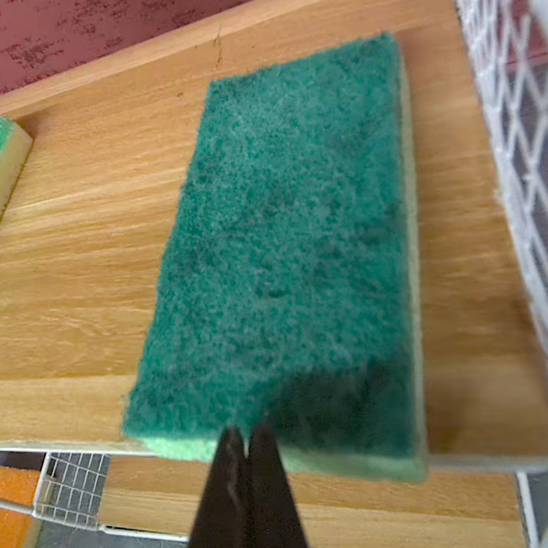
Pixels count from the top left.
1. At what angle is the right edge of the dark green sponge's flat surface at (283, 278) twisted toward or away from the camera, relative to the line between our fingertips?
24 degrees toward the camera.
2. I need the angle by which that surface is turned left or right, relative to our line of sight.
22 degrees left.
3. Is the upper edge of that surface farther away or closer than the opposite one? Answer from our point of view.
Farther away.
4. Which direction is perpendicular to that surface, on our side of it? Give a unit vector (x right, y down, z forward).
(-0.36, -0.46, -0.81)
